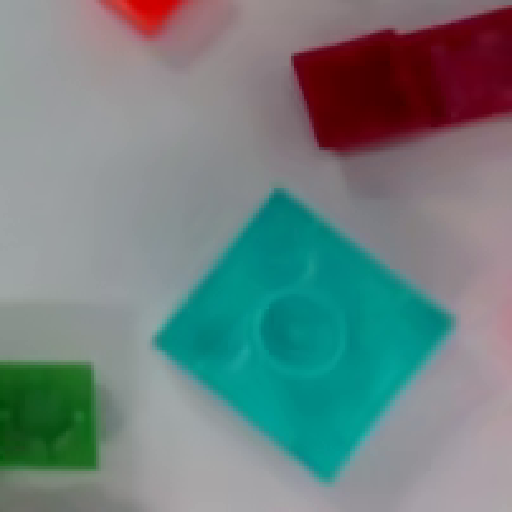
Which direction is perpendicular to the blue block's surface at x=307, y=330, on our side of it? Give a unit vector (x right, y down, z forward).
(0.05, -0.05, -1.00)

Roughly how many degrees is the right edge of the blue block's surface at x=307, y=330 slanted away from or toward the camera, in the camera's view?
4° away from the camera

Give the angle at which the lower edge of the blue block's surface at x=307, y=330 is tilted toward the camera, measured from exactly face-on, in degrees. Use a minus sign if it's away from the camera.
1

